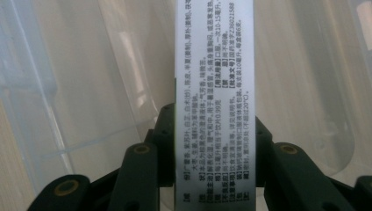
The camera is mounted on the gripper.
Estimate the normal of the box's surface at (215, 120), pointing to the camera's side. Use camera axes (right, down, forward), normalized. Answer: [0.09, -0.01, -1.00]
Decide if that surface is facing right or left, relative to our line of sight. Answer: Right.
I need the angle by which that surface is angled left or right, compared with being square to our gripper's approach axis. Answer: 5 degrees right.
